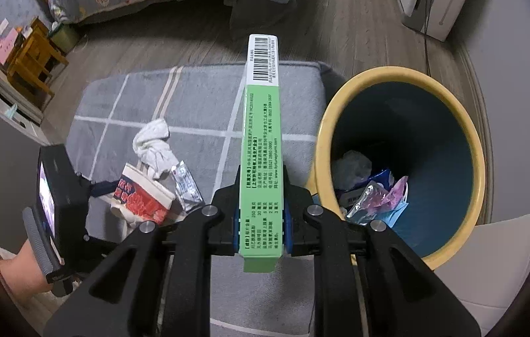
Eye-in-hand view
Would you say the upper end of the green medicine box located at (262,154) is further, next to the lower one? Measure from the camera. yes
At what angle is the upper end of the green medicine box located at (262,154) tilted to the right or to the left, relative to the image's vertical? 0°
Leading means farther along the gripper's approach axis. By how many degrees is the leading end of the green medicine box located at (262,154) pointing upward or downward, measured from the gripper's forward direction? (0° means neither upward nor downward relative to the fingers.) up by 41°
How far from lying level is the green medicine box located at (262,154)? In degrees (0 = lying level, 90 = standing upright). 9°
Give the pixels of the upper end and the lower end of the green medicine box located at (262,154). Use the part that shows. (262,34) and (262,272)
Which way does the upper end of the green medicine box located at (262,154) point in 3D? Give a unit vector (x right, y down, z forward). [0.00, -0.93, 0.37]
